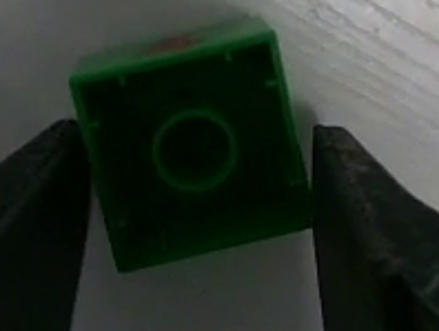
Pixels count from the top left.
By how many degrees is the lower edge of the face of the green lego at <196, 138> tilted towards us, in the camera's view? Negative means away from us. -17
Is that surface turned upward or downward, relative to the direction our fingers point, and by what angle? up by 39 degrees
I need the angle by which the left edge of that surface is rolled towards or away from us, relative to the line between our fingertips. towards by 5 degrees
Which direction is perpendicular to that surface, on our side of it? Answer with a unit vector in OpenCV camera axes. x=0.07, y=0.33, z=-0.94
